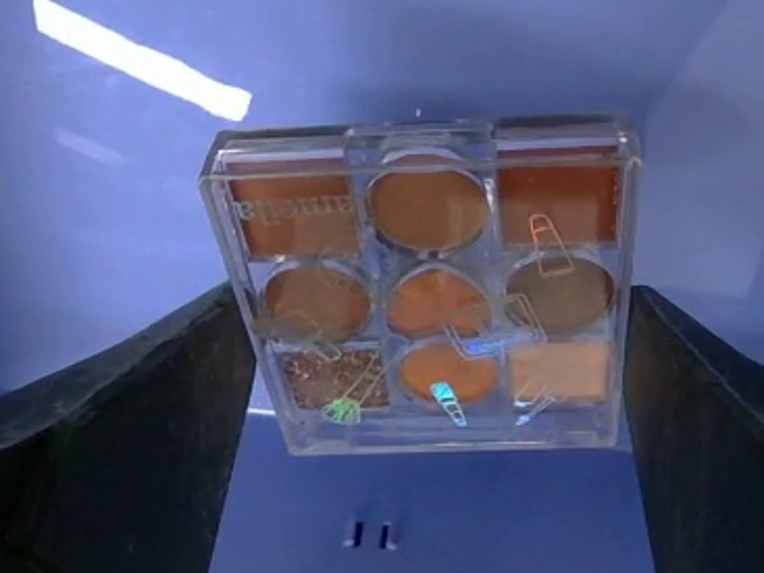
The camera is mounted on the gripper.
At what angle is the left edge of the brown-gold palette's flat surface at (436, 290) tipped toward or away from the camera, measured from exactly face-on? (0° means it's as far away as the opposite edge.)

3° away

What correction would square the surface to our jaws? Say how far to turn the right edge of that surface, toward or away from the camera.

0°

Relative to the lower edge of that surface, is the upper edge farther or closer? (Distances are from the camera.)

closer

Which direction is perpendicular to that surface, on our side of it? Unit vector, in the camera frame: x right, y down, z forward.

[-0.10, 0.65, -0.76]

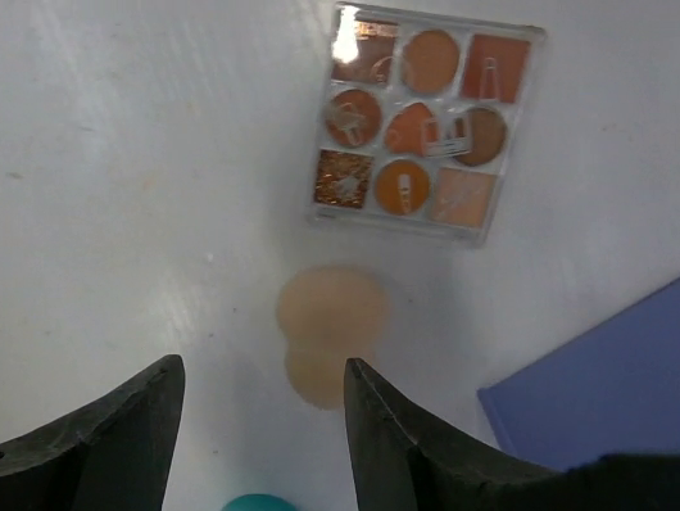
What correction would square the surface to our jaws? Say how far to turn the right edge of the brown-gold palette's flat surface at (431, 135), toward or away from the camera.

turn it 7° away from the camera

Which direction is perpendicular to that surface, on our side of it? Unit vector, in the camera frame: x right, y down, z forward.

[-0.02, 0.25, -0.97]

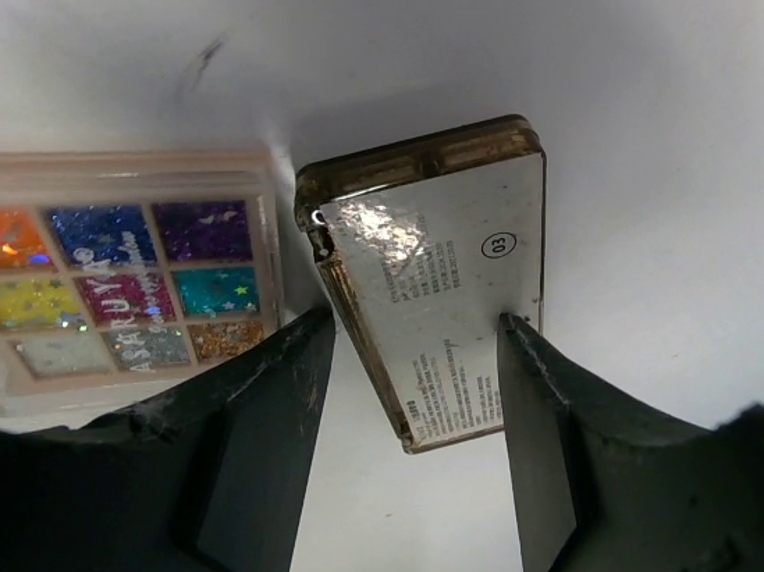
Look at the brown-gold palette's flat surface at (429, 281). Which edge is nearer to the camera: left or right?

left

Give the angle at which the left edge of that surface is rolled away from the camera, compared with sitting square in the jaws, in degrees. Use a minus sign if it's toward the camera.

-12

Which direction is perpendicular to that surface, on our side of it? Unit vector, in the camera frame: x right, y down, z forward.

[0.14, 0.74, -0.66]

